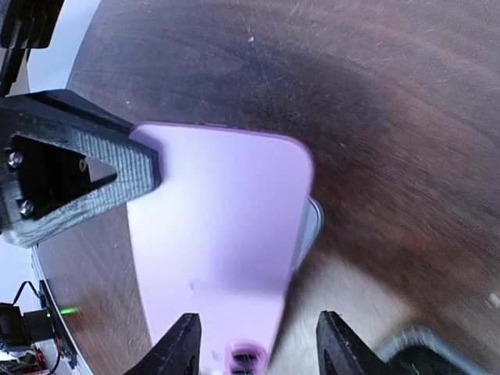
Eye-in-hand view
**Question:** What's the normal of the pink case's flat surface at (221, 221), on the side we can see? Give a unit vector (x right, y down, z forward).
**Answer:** (-0.13, 0.30, -0.95)

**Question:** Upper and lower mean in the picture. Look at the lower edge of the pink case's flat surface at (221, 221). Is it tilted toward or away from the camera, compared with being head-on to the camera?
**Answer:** away

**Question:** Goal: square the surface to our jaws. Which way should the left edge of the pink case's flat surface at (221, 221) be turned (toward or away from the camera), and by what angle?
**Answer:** turn it toward the camera by 6°

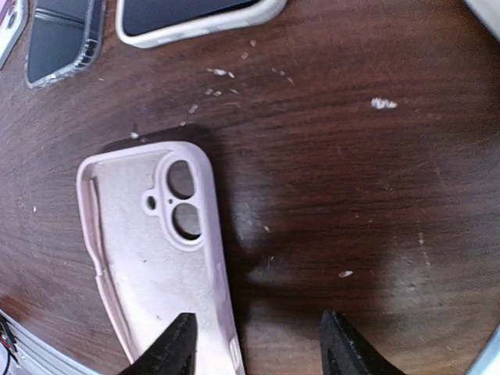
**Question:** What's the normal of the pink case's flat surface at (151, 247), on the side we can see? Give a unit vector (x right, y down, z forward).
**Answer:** (-0.29, 0.16, -0.94)

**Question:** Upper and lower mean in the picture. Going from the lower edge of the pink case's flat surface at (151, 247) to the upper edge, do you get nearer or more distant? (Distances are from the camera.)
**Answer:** nearer

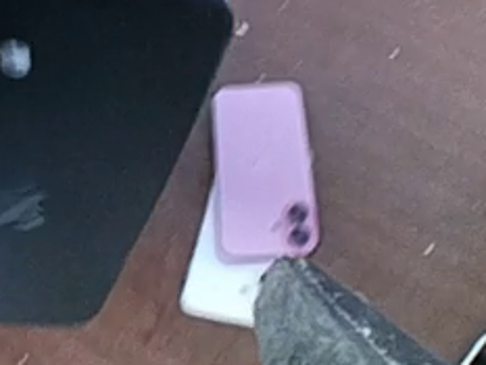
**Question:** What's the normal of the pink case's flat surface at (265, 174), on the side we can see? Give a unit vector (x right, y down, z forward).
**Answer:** (0.06, -0.47, -0.88)

